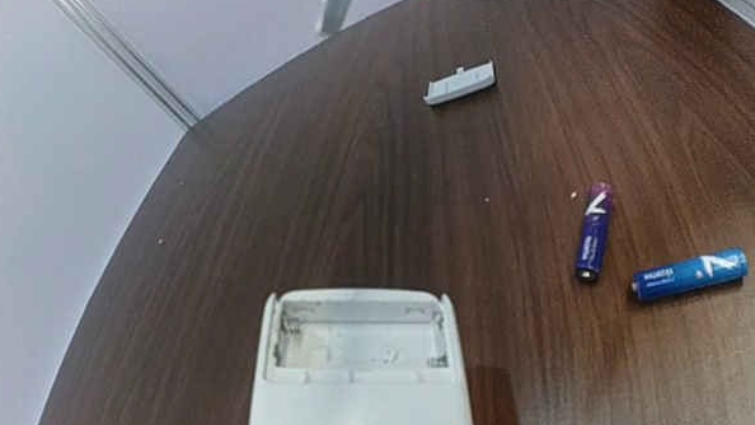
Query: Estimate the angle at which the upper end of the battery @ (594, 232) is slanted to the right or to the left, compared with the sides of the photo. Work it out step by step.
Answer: Ends: upper (603, 183); lower (584, 281)
Result: To the right by 11 degrees
